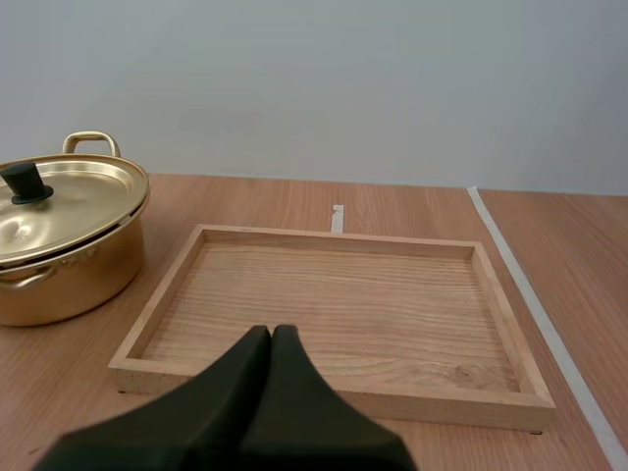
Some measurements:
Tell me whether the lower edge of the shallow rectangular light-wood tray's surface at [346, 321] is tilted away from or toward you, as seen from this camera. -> Toward.
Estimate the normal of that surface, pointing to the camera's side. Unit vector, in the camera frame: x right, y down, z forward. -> [0.01, -0.82, -0.58]
